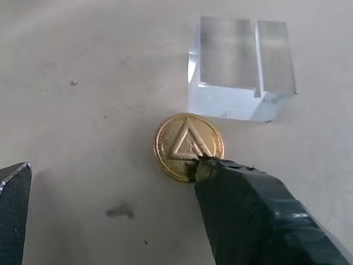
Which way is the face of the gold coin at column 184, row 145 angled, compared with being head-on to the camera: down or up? up
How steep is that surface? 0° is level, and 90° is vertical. 2°
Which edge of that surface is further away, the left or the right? right
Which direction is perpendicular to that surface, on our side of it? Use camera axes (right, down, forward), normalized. (0.20, -0.45, -0.87)
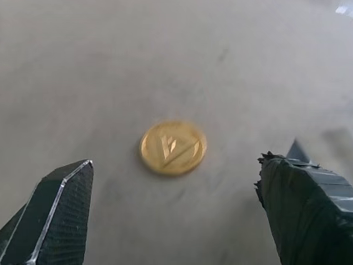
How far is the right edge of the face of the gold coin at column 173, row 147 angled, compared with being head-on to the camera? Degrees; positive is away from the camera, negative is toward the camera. 0
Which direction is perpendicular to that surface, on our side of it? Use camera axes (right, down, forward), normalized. (0.00, -0.55, -0.84)
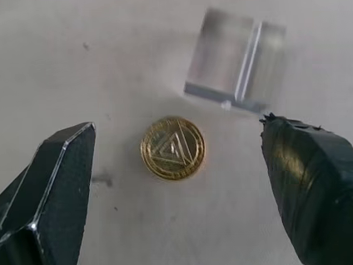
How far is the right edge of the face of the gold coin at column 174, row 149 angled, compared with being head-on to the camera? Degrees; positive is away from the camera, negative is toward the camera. 1
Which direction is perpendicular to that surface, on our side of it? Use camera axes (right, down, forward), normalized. (0.03, -0.16, -0.99)
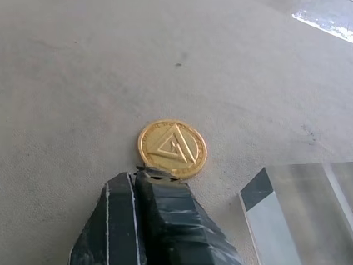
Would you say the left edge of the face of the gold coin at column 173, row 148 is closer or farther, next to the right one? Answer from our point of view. closer
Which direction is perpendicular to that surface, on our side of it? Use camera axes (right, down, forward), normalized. (0.23, -0.60, -0.77)
